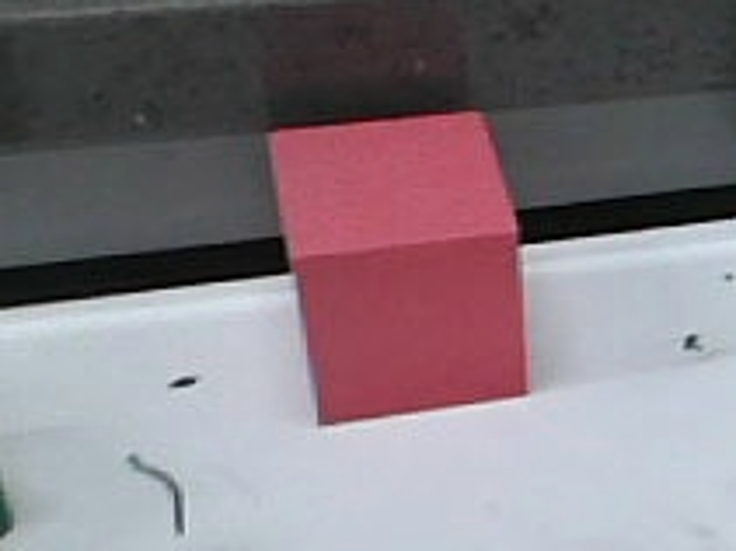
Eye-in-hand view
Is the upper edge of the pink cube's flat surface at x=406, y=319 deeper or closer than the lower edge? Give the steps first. Normal (right, down, forward): (0.12, 0.62, -0.78)
Result: closer
